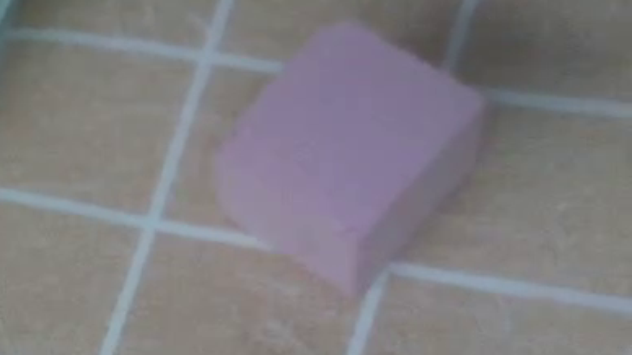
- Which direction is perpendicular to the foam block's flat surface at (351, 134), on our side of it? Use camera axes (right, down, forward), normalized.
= (-0.04, -0.38, -0.93)
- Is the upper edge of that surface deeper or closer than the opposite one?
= deeper
